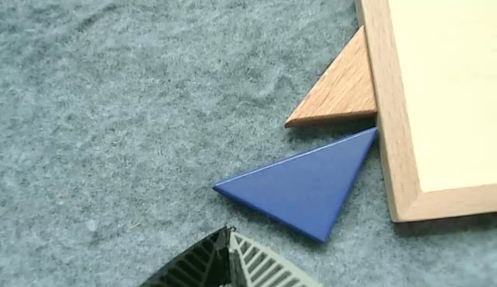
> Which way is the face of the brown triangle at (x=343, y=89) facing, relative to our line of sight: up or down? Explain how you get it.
Normal (right, down, forward): (-0.05, -0.23, -0.97)
Result: up
